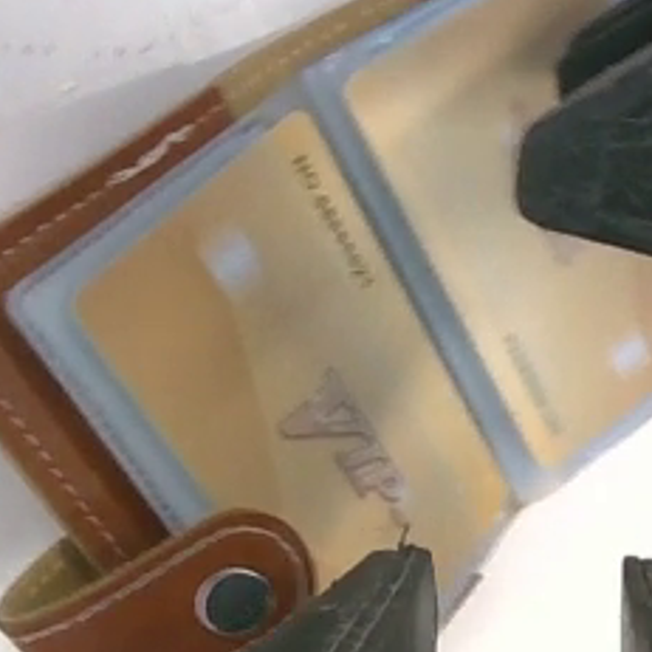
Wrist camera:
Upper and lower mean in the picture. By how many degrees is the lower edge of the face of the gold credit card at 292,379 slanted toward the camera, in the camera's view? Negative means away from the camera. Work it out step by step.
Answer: Normal (right, down, forward): (0.68, -0.06, -0.73)
Result: 2
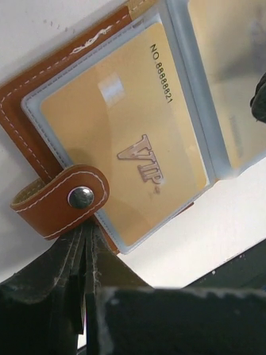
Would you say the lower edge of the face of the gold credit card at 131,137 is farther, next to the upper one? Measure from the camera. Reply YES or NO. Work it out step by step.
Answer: Normal (right, down, forward): (0.50, 0.36, -0.79)
Result: YES
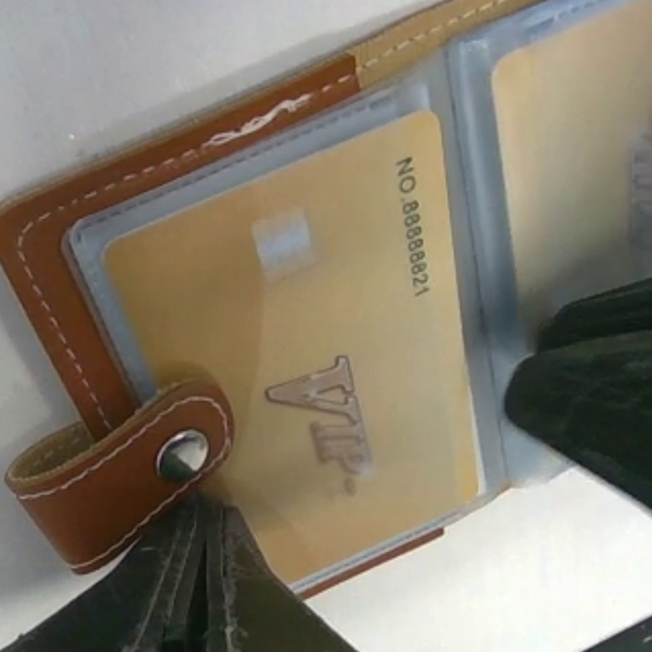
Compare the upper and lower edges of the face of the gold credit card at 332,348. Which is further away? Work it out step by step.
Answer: Normal (right, down, forward): (0.43, 0.43, -0.80)
Result: lower
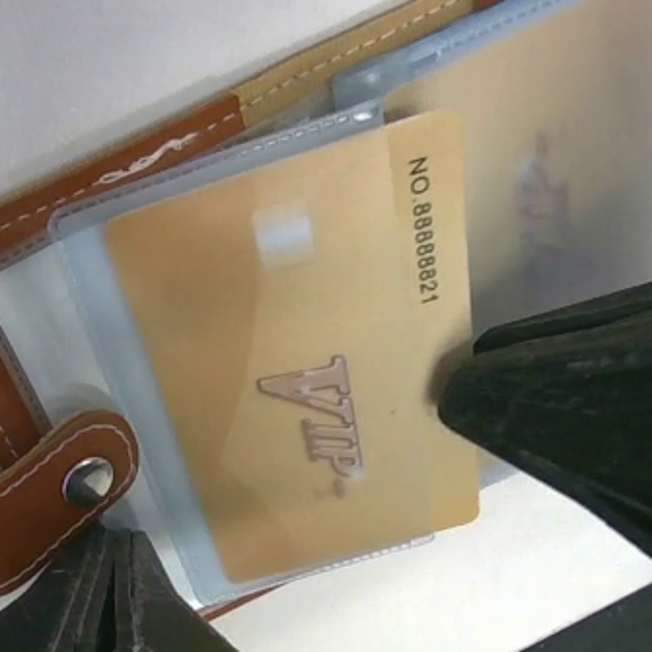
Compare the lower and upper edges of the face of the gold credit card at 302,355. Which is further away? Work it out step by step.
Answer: Normal (right, down, forward): (0.28, 0.43, -0.86)
Result: lower
